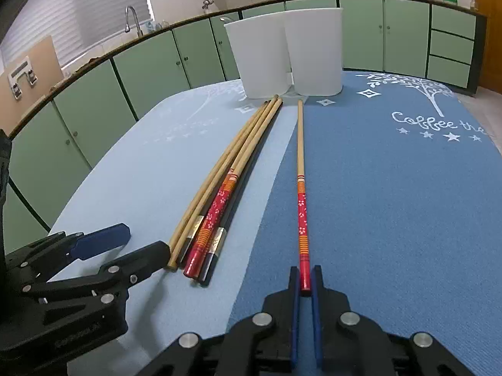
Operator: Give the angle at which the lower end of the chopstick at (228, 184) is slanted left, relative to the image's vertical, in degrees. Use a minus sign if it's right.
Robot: 27
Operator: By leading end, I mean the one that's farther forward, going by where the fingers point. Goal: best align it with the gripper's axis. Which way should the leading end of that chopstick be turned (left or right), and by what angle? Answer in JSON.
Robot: {"turn": "left", "degrees": 11}
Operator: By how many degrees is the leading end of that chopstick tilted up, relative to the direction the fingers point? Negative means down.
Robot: 37
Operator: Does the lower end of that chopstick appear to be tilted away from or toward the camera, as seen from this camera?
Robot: toward
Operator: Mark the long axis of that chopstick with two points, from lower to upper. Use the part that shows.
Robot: (187, 276) and (279, 97)
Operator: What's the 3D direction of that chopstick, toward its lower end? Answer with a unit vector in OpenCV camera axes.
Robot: x=-0.30, y=0.70, z=-0.65
